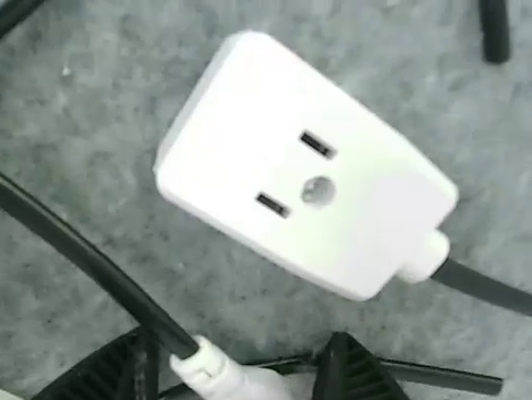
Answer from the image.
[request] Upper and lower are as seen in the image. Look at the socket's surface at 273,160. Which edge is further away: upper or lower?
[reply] Lower
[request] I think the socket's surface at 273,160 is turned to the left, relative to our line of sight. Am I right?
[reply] No
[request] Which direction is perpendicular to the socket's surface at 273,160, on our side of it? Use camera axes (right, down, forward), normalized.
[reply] [0.20, 0.32, -0.93]
